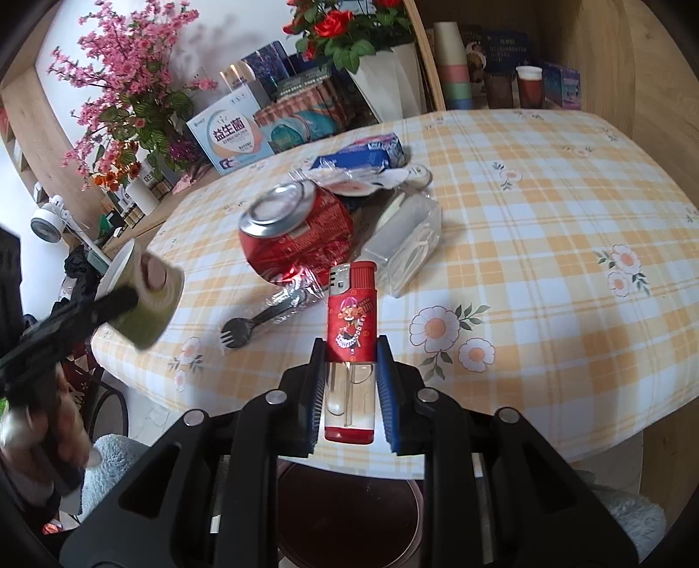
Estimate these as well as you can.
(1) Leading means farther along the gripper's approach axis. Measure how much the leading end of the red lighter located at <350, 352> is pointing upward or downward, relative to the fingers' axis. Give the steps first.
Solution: Ends: upper <354, 261>; lower <347, 443>
Axis, lower to upper (right, down, forward): [0.04, -0.97, 0.24]
Fingers: [0.00, -0.27, 0.96]
Result: 60 degrees upward.
